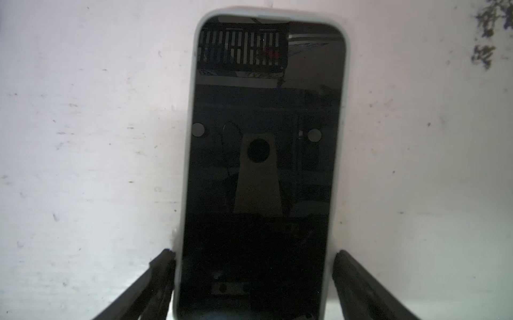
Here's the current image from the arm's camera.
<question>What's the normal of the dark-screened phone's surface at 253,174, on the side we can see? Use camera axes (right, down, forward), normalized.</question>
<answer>(0.01, 0.03, -1.00)</answer>
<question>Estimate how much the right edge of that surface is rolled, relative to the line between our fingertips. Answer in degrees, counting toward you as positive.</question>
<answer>0</answer>
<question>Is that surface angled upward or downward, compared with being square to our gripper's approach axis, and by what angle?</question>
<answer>26° up</answer>
